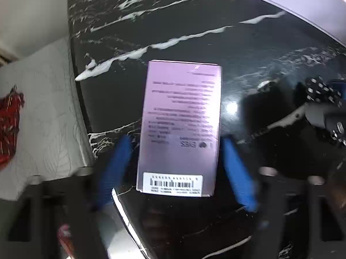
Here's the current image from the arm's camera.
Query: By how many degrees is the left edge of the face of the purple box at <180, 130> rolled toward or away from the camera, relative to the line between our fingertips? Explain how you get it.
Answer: Normal (right, down, forward): (-0.02, -0.02, -1.00)
Line between the fingertips: (1.00, 0.00, 0.01)
Result: Away from the camera by 2 deg.
